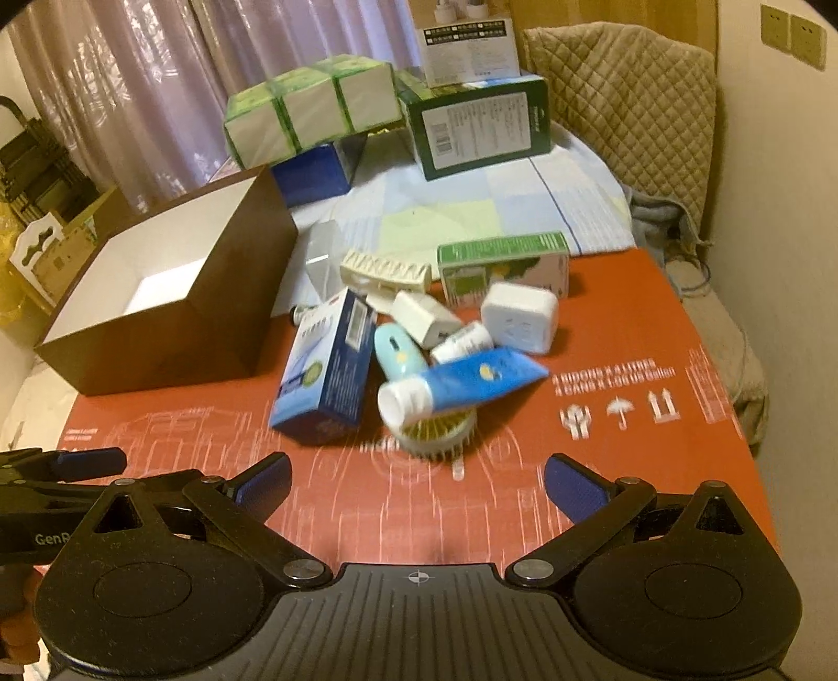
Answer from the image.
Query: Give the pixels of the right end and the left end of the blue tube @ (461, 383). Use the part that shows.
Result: (543, 356) and (379, 409)
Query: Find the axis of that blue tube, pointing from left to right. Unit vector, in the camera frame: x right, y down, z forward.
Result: [0.73, -0.14, 0.67]
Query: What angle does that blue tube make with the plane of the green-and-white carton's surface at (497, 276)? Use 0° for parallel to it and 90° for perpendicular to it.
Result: 33°
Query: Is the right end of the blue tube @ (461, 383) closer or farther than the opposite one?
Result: farther
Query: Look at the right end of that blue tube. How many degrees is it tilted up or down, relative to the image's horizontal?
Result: 18° up
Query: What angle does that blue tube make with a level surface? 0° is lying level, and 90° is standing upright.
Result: 35°
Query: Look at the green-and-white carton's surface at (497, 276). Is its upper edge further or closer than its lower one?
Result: closer
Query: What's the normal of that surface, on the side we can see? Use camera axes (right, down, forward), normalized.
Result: [0.02, 0.73, -0.69]
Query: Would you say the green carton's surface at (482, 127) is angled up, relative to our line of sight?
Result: no
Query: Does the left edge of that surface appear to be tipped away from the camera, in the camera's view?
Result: no
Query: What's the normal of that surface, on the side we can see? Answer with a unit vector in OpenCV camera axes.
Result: [0.21, 0.73, -0.65]
